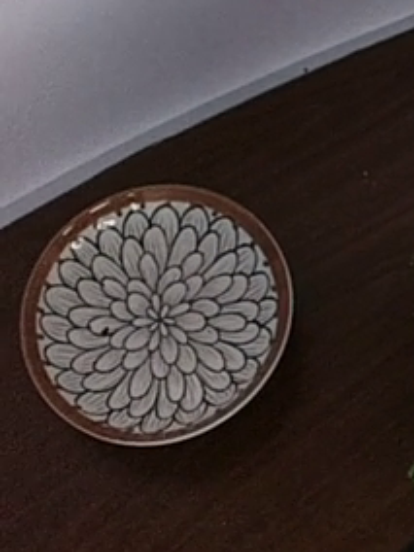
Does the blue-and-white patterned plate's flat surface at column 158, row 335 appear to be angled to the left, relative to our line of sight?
Yes.
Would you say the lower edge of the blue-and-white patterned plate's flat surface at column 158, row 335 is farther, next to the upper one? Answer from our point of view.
No.
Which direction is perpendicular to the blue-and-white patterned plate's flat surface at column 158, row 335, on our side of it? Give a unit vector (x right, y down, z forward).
(-0.17, -0.54, -0.82)
